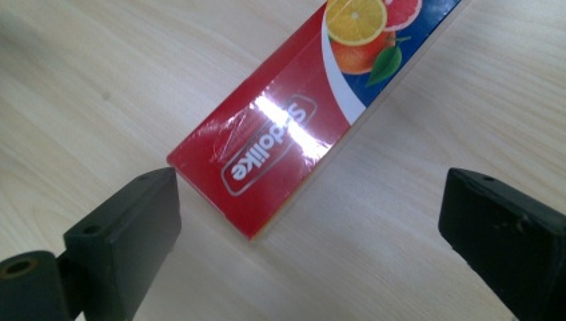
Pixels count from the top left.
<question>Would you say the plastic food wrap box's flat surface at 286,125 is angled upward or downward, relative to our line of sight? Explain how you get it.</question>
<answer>Normal (right, down, forward): [-0.11, -0.17, -0.98]
Result: up</answer>
